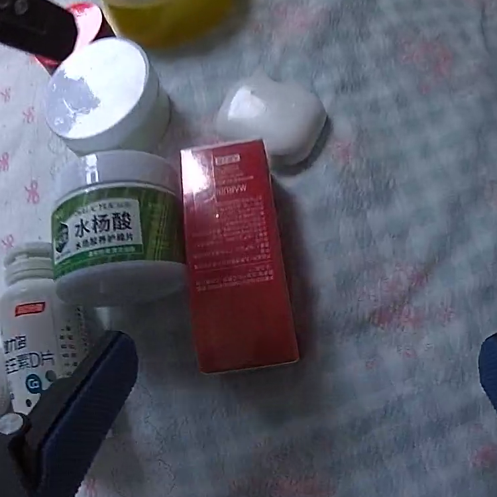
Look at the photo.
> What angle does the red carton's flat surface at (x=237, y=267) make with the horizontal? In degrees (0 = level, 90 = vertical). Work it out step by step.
Normal (right, down, forward): [-0.10, -0.21, -0.97]
Up: [-0.11, -0.23, -0.97]
Result: 1°
